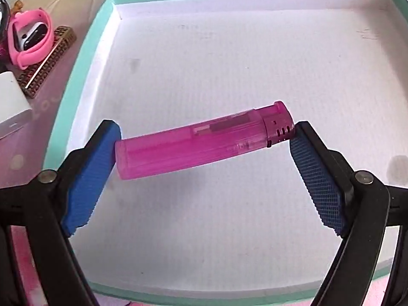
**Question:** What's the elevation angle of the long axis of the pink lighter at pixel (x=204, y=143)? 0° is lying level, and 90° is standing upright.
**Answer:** 2 deg

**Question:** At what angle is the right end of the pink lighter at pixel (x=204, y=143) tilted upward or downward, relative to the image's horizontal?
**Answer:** 14 deg up

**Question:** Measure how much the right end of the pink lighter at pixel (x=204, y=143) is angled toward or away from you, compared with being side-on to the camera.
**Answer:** 3 deg away

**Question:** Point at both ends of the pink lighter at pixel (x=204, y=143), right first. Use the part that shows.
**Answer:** (x=292, y=117) and (x=115, y=161)

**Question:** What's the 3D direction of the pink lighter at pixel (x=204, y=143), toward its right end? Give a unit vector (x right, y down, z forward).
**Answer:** (0.97, -0.24, 0.04)

